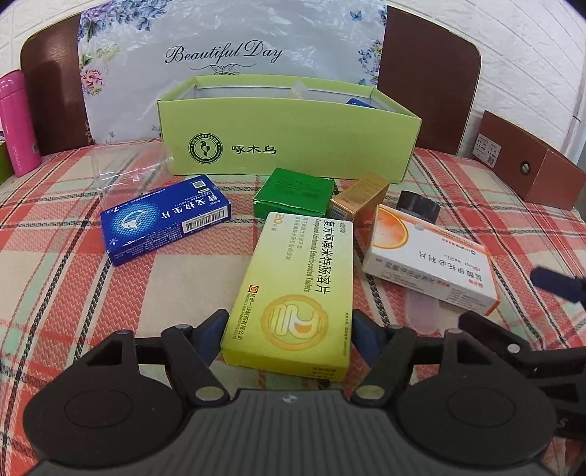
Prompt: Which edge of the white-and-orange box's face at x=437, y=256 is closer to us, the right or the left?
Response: left

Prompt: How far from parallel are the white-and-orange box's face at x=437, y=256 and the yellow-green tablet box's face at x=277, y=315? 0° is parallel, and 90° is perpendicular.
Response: 6°

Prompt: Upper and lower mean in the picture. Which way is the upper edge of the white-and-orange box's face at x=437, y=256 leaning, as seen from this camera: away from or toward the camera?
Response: away

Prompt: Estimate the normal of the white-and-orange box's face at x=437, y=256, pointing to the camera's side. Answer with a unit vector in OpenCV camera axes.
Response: (0.12, -0.73, -0.67)

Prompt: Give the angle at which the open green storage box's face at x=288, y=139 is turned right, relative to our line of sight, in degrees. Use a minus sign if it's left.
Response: 5

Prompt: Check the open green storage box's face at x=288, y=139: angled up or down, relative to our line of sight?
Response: down

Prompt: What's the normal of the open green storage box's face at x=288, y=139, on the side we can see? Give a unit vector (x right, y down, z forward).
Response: (0.09, 0.69, -0.72)

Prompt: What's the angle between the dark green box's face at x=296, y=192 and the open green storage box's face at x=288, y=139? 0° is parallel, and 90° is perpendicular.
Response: 89°

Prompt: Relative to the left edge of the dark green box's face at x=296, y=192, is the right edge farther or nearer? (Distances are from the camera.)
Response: farther

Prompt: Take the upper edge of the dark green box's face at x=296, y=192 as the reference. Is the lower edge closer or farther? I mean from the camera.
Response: closer

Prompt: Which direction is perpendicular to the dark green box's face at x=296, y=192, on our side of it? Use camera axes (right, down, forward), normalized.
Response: (0.10, -0.72, -0.69)

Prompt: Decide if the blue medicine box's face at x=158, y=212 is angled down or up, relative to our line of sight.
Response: up

